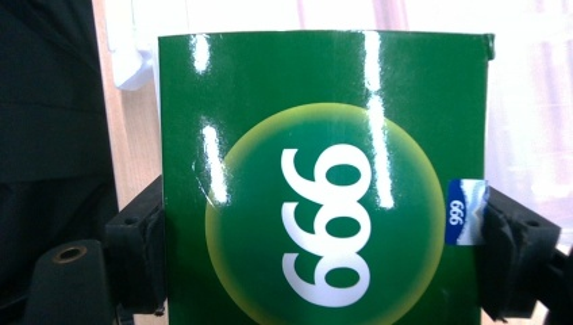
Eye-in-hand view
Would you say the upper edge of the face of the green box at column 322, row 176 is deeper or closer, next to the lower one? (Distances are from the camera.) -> Closer
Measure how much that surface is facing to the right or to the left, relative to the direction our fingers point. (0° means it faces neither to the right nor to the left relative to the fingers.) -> 0 deg
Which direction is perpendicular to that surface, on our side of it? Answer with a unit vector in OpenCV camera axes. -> [0.00, 0.09, -1.00]
